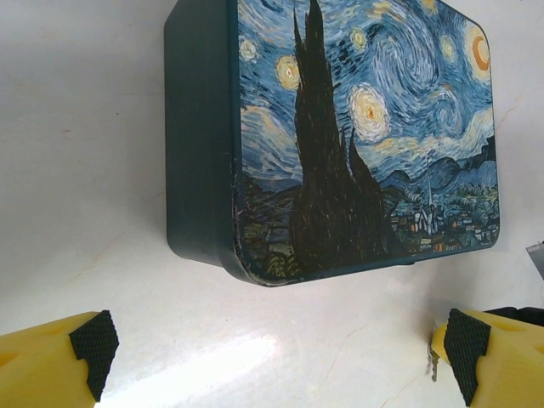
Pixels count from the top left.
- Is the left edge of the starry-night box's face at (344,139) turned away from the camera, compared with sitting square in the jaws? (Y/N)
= N
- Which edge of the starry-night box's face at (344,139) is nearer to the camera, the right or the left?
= left
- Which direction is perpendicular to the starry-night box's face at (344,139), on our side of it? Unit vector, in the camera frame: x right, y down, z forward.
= [0.56, -0.05, -0.83]
